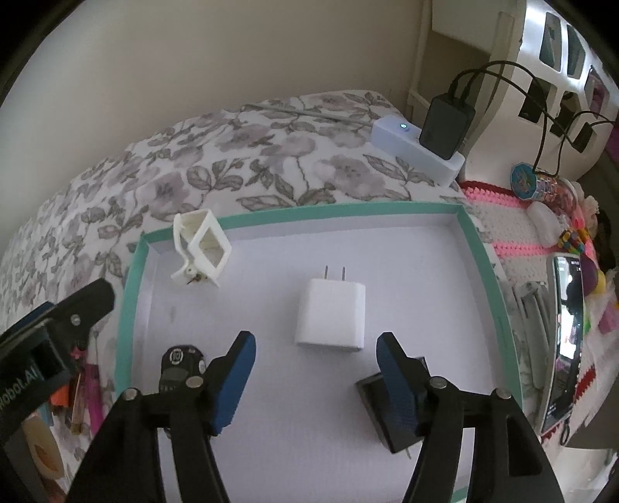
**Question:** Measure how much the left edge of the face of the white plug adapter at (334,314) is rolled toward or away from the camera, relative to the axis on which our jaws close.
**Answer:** 0 degrees

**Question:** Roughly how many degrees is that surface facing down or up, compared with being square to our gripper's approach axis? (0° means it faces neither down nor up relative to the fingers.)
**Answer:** 41 degrees up

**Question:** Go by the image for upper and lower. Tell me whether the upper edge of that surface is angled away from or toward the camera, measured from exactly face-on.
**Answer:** away

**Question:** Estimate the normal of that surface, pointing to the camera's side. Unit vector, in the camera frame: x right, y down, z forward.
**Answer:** x=-0.02, y=-0.51, z=-0.86

